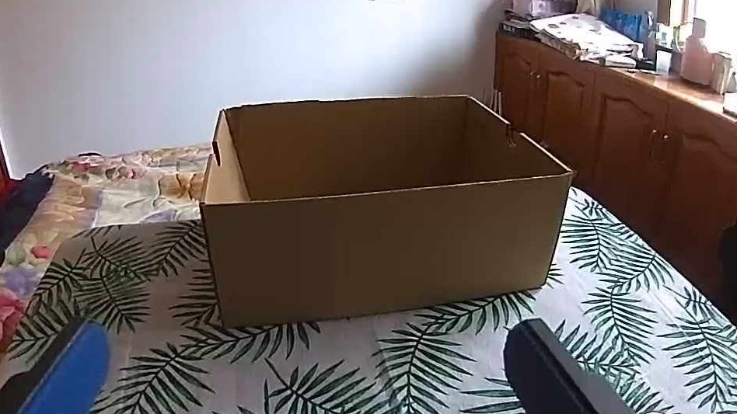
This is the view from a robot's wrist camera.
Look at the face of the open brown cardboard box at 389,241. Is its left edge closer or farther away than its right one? closer
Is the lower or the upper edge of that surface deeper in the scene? lower
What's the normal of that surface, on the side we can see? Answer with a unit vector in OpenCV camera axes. x=0.22, y=0.52, z=-0.83
